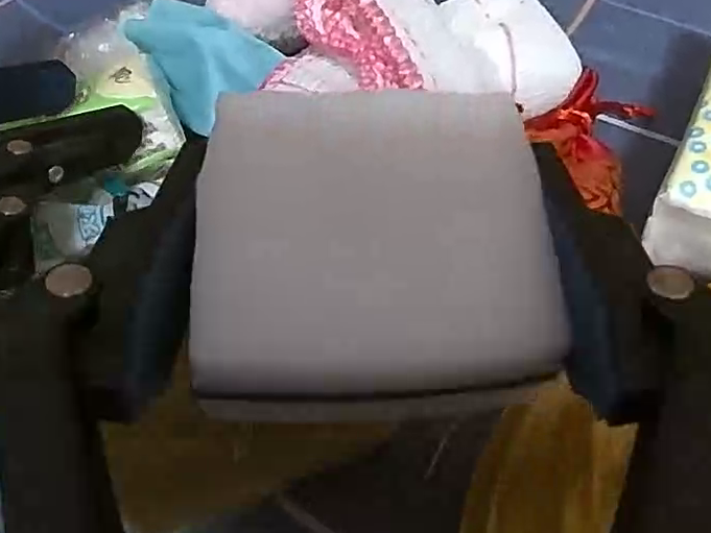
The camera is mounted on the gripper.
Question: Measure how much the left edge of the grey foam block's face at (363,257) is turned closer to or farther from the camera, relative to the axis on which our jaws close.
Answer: Closer by 3°.

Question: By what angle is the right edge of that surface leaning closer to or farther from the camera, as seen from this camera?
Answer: Farther by 3°.

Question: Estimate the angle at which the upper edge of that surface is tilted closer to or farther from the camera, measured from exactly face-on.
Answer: Farther by 29°.

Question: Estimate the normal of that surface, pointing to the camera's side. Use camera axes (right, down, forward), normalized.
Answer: [0.04, -0.47, -0.88]

